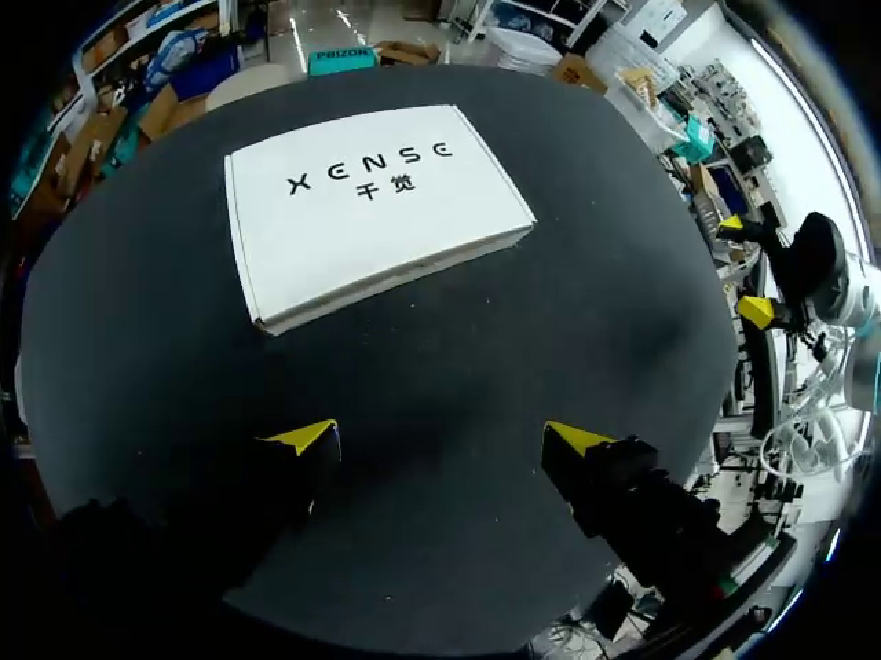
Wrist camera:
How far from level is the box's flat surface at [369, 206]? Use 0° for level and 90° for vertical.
1°.
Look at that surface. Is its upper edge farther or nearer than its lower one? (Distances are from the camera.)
Farther.
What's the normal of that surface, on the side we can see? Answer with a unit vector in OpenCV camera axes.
[0.25, -0.19, -0.95]
